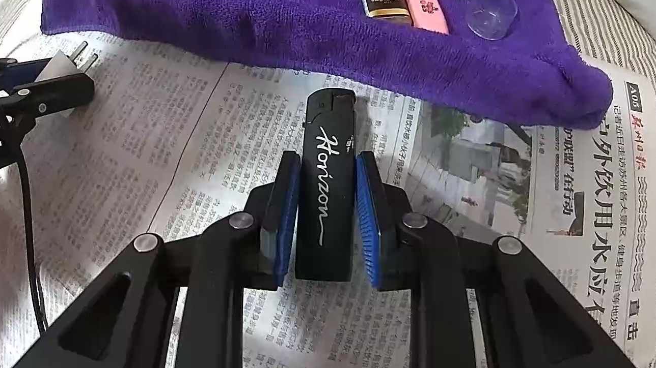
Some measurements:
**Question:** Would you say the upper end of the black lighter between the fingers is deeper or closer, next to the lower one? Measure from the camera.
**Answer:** Deeper

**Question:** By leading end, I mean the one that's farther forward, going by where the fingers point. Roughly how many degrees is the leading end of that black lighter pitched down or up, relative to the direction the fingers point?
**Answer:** 46° up

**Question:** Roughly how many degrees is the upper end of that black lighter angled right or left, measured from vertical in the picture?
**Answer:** 4° right

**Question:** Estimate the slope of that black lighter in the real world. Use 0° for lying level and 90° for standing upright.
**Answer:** 5°

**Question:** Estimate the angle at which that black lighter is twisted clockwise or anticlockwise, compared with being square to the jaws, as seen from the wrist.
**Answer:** 5° clockwise

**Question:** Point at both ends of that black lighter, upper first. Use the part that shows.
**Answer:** column 335, row 87 and column 321, row 281

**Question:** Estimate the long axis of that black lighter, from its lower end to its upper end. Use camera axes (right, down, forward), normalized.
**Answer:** (0.07, -0.98, 0.18)

